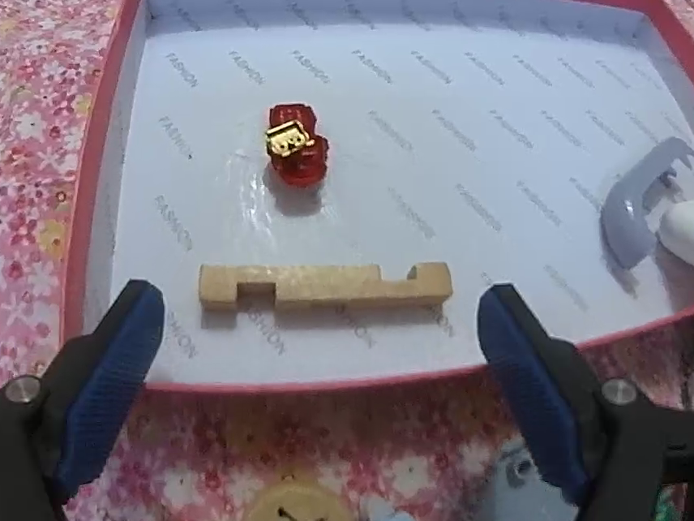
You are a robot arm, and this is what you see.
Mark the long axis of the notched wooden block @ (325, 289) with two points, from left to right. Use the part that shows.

(197, 283) and (452, 289)

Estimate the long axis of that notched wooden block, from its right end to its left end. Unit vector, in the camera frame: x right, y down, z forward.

[-0.99, -0.03, -0.11]

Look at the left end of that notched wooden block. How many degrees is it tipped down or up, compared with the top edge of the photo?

1 degree up

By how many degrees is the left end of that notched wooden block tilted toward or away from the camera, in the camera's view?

4 degrees toward the camera

